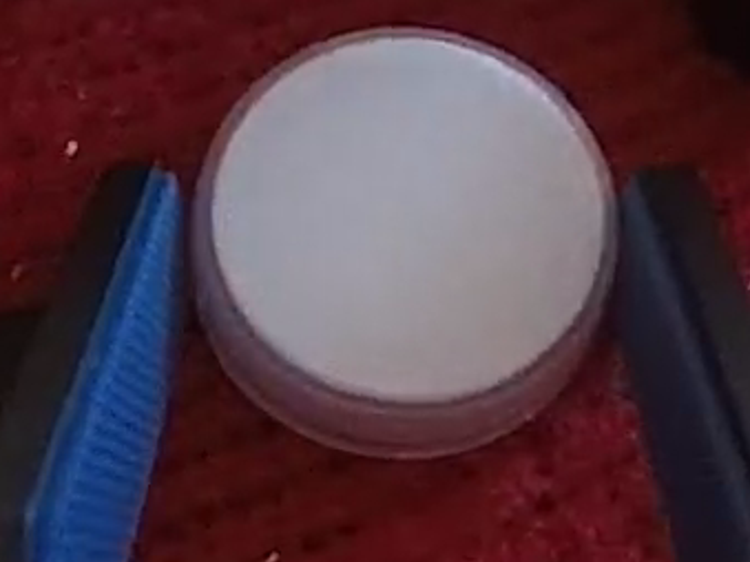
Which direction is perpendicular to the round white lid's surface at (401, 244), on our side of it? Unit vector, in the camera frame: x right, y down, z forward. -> [0.05, -0.31, -0.95]
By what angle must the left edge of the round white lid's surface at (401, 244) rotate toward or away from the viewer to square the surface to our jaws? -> Turn it 3 deg away from the viewer.
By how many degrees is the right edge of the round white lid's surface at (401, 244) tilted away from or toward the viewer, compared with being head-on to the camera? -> 4 deg away from the viewer.
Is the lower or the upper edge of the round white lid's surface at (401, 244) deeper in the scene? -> The upper edge.
